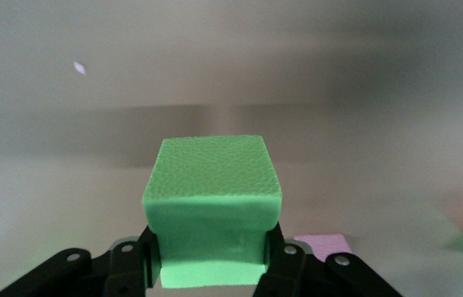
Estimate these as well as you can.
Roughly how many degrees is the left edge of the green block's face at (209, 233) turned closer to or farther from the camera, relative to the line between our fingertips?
3 deg closer
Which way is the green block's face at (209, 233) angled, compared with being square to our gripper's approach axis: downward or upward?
down
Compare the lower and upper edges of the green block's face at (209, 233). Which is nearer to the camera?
upper
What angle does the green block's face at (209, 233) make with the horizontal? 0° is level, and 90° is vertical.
9 deg
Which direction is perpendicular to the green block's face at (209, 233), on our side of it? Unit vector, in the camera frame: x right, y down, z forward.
[0.05, 0.45, -0.89]
